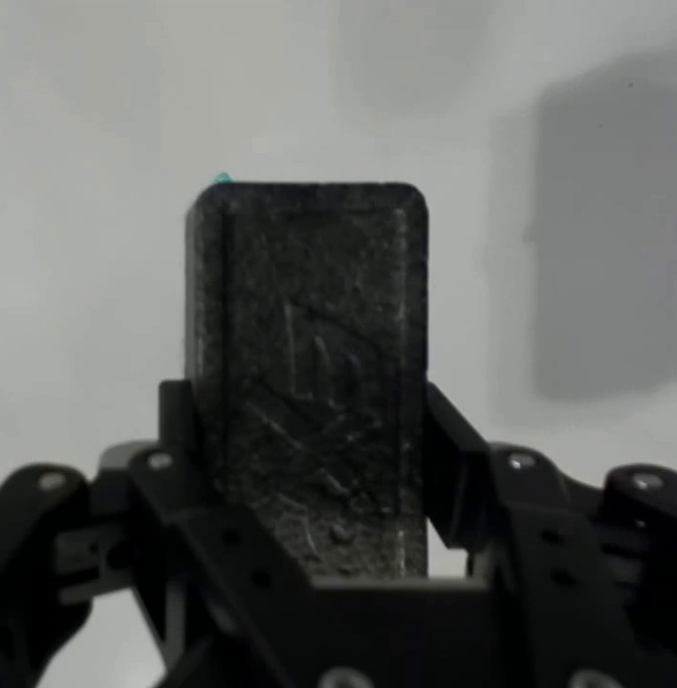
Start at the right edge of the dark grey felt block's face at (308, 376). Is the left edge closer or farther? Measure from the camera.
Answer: closer
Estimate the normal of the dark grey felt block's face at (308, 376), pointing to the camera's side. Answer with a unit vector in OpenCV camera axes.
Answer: [0.27, -0.01, -0.96]
